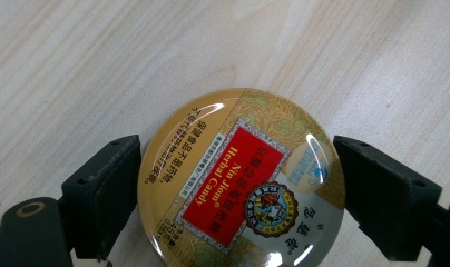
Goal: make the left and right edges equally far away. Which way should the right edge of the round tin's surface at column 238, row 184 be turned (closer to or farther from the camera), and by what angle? Turn it closer to the camera by 7°.
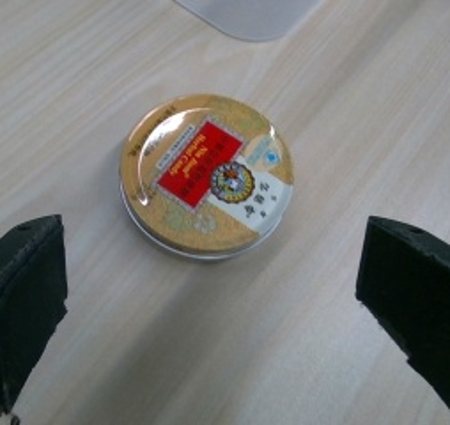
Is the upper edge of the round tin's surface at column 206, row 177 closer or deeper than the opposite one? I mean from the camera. Deeper.
